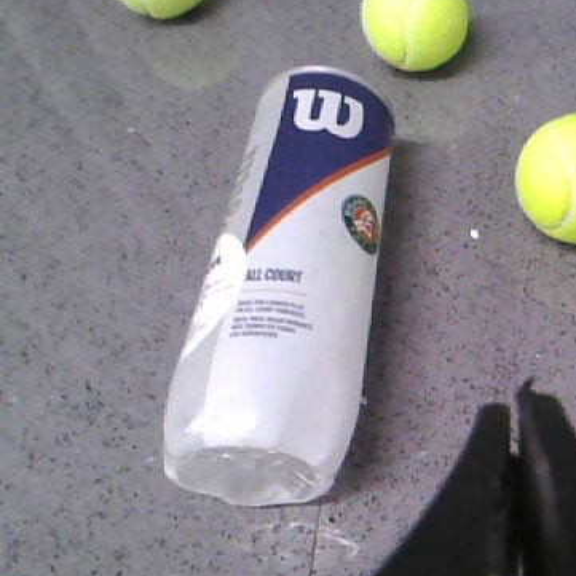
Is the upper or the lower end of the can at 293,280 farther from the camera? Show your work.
Ends: upper 343,70; lower 237,504
Axis, lower to upper (right, down, forward): (0.19, -0.82, 0.54)
Result: The upper end
